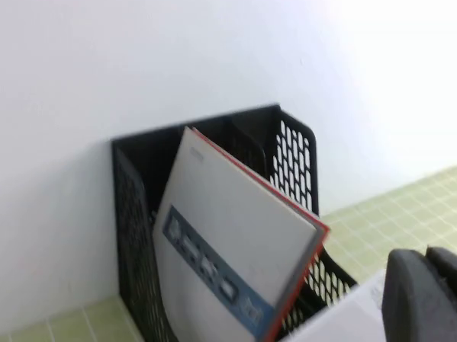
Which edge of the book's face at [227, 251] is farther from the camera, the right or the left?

Left.

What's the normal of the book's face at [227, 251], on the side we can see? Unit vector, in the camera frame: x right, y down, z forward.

x=-0.75, y=0.03, z=-0.66

